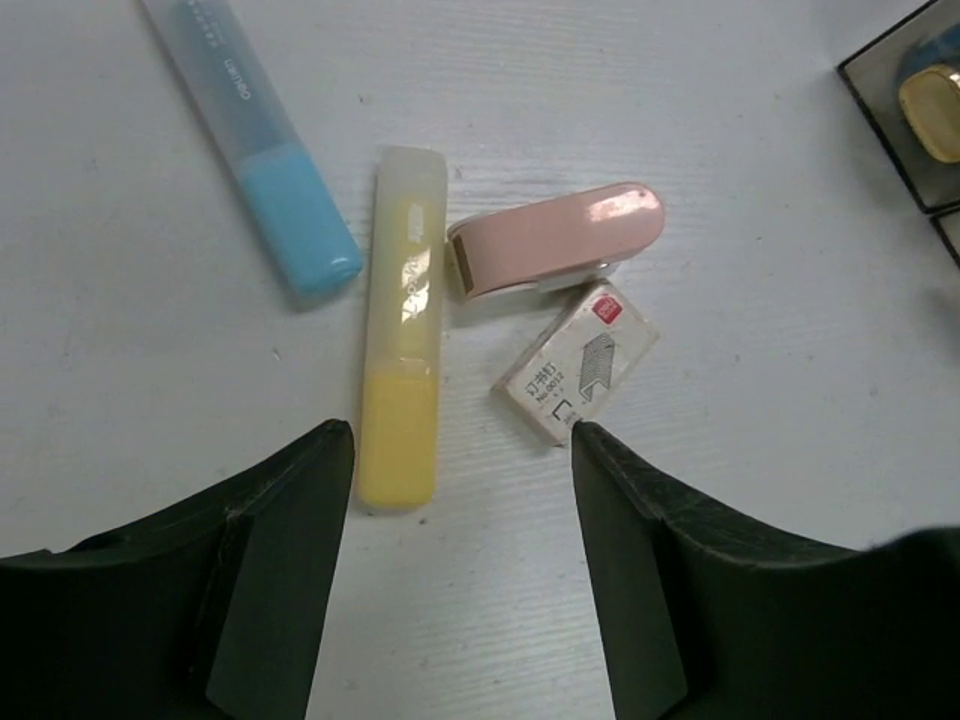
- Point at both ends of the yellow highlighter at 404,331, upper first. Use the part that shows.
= 410,148 and 398,509
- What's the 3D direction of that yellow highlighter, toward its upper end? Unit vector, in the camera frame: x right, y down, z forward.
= [0.02, -0.99, 0.13]
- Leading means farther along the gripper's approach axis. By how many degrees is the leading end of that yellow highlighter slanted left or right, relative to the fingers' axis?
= 2 degrees right.
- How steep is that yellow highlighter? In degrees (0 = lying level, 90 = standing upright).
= 2 degrees.
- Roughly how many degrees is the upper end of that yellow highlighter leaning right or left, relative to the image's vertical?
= 2 degrees right.
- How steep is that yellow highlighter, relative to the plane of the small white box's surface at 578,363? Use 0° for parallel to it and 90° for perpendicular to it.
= 1 degree.
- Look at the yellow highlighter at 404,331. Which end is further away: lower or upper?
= Upper.
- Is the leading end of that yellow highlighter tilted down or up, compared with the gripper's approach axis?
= Up.
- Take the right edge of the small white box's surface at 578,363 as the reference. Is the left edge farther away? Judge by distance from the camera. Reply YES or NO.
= NO
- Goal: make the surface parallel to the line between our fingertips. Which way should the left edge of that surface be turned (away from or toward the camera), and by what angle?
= Turn it 13 degrees away from the camera.
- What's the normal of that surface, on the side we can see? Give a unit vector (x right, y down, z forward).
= [0.21, -0.10, -0.97]
